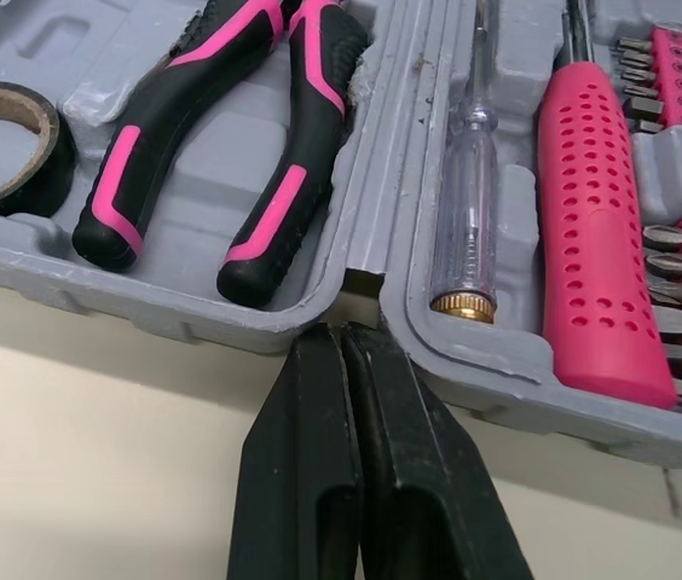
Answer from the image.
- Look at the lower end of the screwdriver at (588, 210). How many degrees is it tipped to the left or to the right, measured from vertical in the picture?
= 6° right
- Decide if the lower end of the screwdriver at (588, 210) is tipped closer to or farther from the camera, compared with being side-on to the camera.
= closer
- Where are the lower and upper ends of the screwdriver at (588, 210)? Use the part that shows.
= (608, 406) and (566, 0)
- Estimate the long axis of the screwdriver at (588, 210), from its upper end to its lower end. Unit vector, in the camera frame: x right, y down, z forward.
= (-0.18, 0.85, -0.50)
